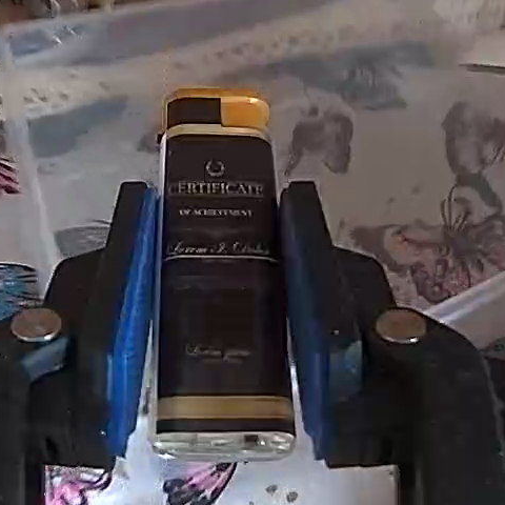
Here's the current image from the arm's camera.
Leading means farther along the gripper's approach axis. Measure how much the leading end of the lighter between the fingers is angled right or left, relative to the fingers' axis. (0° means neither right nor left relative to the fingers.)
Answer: 1° left
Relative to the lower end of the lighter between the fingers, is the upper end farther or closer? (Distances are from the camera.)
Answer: farther
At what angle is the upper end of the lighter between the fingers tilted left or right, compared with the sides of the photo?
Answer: 1° left
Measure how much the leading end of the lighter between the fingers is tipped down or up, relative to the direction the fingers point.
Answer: 23° up
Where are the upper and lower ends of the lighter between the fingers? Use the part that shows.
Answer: <215, 88> and <221, 459>
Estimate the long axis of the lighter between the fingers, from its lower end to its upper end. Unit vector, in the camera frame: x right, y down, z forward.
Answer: [-0.05, -0.85, 0.53]
